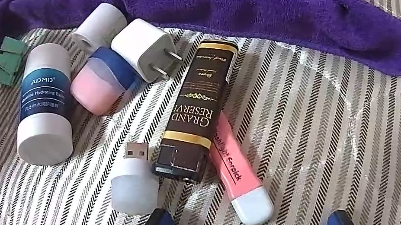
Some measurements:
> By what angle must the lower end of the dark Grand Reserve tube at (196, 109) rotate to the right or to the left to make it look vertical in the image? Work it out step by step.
Ends: lower (179, 181); upper (217, 38)
Result: turn it right by 15°
